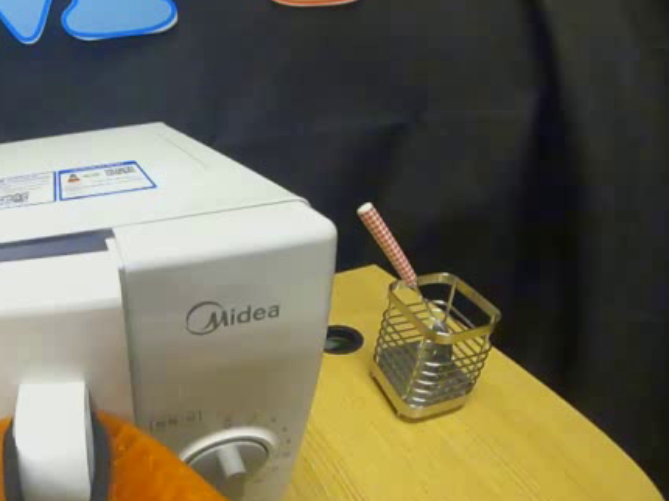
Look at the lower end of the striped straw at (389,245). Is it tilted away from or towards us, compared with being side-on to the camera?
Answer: away
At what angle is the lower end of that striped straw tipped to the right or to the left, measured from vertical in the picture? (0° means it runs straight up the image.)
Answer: right by 33°
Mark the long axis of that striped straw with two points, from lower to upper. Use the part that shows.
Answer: (414,287) and (361,205)
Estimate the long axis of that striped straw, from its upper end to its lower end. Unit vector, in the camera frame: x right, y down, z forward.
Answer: (0.52, 0.80, 0.30)
